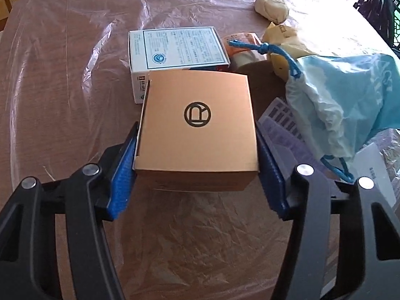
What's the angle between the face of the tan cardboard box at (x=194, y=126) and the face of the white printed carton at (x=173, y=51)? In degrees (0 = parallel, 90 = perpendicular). 8 degrees
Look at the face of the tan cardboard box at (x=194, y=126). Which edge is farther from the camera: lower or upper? the upper edge
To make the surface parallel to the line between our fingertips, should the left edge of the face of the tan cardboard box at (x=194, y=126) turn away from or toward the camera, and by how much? 0 degrees
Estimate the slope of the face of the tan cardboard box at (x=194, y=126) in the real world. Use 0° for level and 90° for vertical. 9 degrees
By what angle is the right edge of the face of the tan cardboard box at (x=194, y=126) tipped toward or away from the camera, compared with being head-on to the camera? away from the camera by 1 degree
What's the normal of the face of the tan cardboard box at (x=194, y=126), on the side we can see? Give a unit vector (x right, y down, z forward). x=0.04, y=-0.34, z=-0.94
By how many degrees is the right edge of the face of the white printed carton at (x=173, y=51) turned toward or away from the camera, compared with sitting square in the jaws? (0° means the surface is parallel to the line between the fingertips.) away from the camera by 9 degrees
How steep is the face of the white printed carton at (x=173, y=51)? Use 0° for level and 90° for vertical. 1 degree
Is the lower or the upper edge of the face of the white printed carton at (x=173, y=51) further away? the upper edge
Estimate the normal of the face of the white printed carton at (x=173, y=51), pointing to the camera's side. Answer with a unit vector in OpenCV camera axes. x=0.18, y=-0.31, z=-0.93
